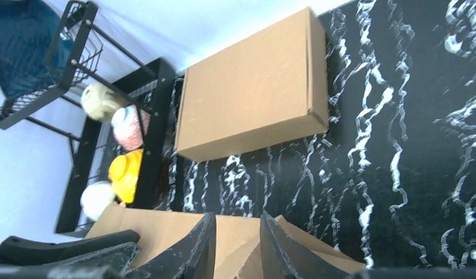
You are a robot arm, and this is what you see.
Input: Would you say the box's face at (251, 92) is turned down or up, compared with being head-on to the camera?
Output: Up
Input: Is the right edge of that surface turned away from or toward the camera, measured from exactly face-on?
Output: Toward the camera
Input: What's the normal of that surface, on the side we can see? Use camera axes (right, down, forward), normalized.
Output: x=-0.60, y=-0.37, z=-0.70
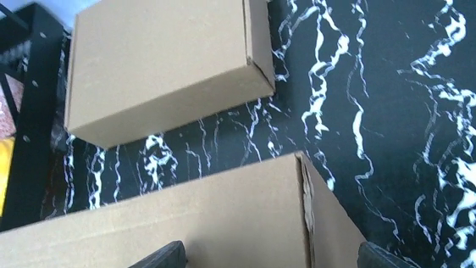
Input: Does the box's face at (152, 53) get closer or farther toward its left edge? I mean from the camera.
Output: Farther
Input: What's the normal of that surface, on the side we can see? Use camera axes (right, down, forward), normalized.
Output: x=-0.48, y=-0.38, z=-0.79
